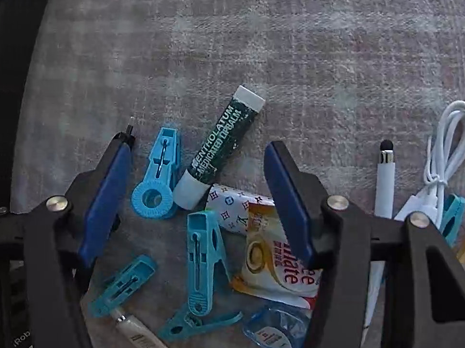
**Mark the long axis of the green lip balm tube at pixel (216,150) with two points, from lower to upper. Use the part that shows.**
(178,207) and (253,92)

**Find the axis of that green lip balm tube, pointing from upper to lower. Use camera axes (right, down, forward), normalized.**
[-0.54, 0.82, 0.18]

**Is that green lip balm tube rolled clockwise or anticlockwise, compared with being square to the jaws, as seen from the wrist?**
Clockwise

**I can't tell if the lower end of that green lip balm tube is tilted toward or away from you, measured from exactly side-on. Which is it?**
Away

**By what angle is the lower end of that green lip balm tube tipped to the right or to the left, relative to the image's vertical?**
Left by 33 degrees

